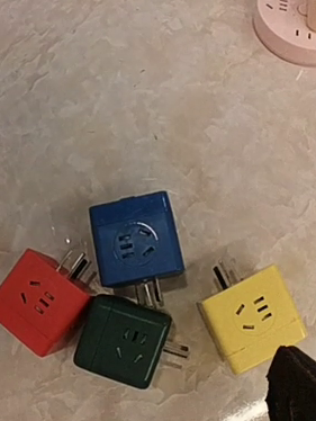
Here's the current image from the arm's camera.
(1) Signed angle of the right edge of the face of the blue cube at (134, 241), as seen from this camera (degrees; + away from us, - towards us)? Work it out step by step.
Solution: Normal (right, down, forward): (-0.05, -0.23, -0.97)
Result: -6
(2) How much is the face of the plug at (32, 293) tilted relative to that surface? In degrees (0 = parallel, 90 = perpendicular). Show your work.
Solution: Normal (right, down, forward): (-0.05, -0.23, -0.97)
Other normal: (-0.05, -0.23, -0.97)
Result: 0°
